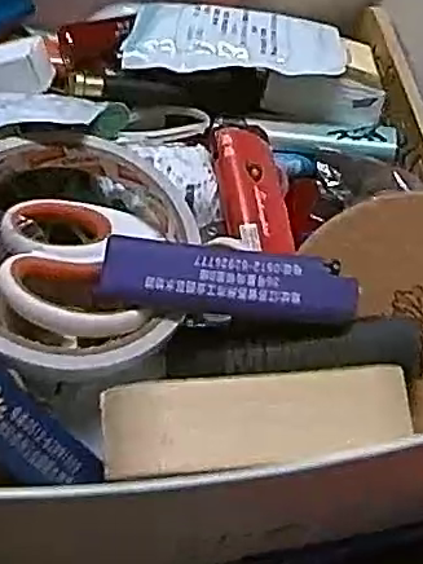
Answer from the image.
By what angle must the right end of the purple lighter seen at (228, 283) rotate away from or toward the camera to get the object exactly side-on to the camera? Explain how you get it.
Ends: right (358, 296); left (98, 266)
Axis, left to right (right, down, forward): [0.99, 0.12, 0.01]
Result: Turn it 2 degrees toward the camera.
